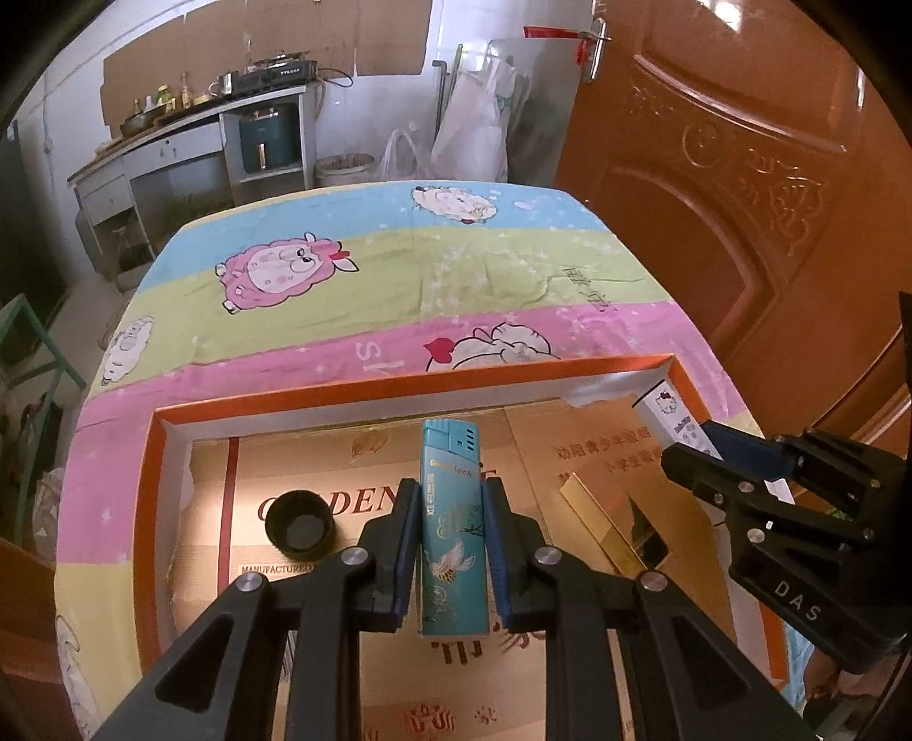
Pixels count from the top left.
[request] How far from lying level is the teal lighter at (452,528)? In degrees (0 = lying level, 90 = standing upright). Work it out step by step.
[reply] Ends: lower (455,637); upper (448,419)
Axis, upper to lower (right, down, forward): [0.03, 0.75, -0.66]
Up: [0.11, -0.65, -0.75]
Result: 1°
